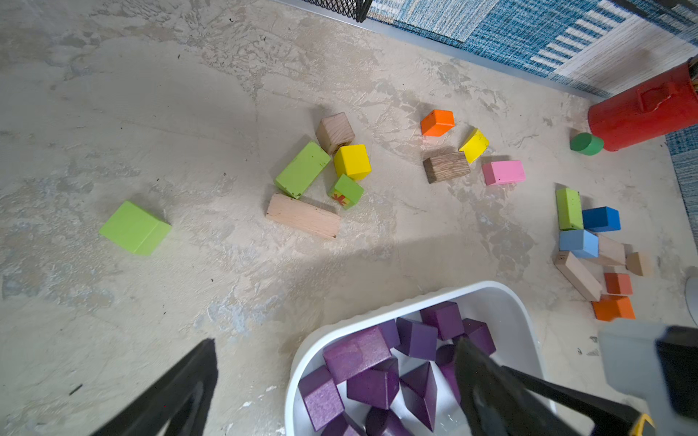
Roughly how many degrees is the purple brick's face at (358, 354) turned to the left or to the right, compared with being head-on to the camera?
5° to the right
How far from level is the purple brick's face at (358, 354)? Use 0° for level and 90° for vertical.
18°
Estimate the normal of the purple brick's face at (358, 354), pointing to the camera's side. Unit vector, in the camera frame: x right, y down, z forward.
(0.05, -0.06, -1.00)
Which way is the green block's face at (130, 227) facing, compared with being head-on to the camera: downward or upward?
upward
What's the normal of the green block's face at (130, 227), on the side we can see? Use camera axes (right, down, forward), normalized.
(0.31, -0.18, -0.93)
